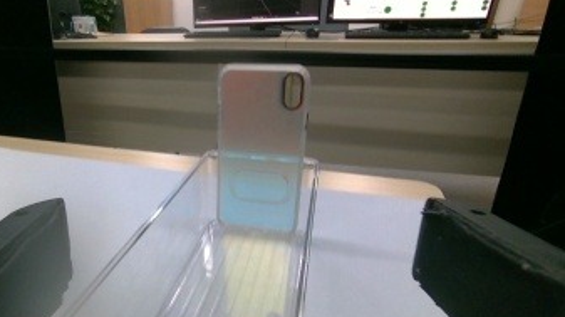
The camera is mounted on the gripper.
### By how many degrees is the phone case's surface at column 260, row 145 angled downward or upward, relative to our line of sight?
downward by 19 degrees

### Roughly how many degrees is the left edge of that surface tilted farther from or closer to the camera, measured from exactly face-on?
farther from the camera by 8 degrees

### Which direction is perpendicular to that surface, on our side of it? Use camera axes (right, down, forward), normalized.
x=-0.08, y=0.35, z=-0.93

